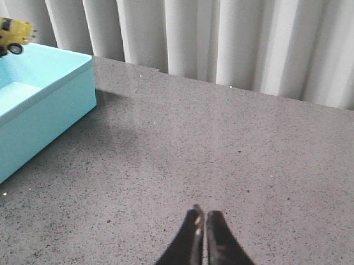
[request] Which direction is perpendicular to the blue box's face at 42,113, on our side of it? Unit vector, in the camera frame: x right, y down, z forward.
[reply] [0.90, 0.30, -0.32]
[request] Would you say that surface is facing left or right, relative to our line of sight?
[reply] Right
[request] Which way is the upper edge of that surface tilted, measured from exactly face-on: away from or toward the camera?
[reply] Toward
